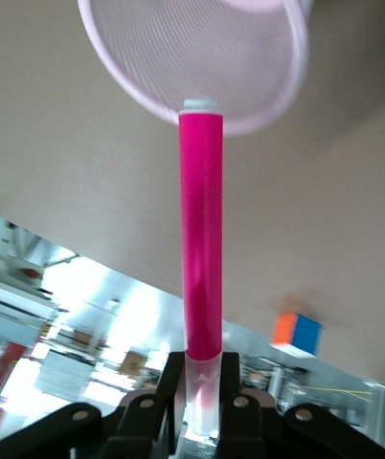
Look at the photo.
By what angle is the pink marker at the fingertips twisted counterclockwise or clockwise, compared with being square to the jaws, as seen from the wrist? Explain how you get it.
Ends: lower (203, 434); upper (201, 99)
Axis, upper to lower (right, down, forward): [0.01, 0.95, 0.30]
Fingers: [0.09, -0.08, 0.99]
Result: 2° CW
